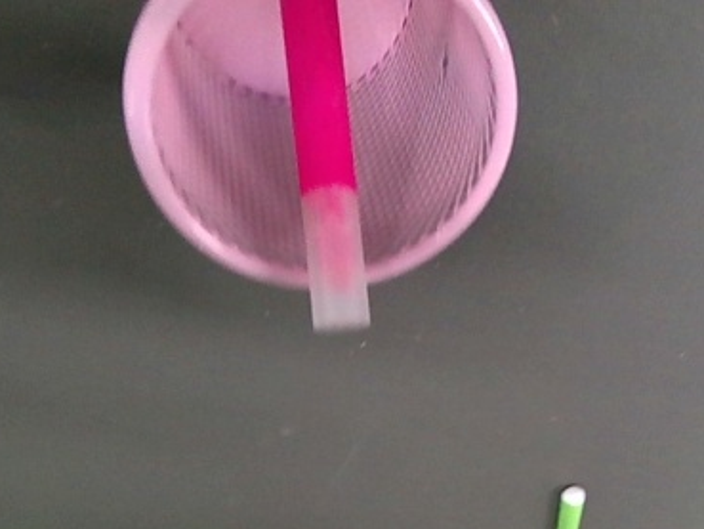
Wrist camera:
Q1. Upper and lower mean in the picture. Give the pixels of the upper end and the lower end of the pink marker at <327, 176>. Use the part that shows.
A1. <309, 0> and <342, 329>

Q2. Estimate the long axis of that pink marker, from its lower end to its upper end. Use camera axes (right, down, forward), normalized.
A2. (-0.08, -0.99, 0.11)

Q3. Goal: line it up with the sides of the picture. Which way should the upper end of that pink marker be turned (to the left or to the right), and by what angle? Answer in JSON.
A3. {"turn": "right", "degrees": 6}

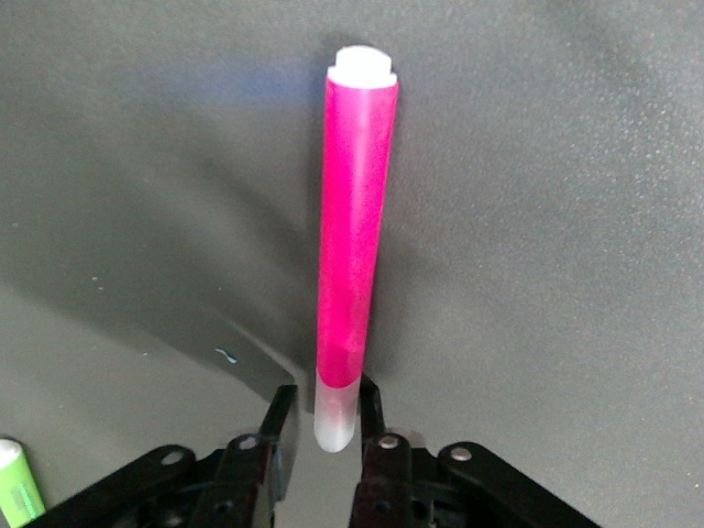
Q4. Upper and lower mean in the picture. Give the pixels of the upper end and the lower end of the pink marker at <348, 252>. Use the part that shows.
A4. <362, 46> and <334, 451>

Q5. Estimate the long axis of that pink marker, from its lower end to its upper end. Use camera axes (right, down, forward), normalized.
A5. (0.06, -0.82, -0.56)

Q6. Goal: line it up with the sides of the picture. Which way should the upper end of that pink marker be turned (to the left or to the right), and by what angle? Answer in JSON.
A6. {"turn": "left", "degrees": 4}

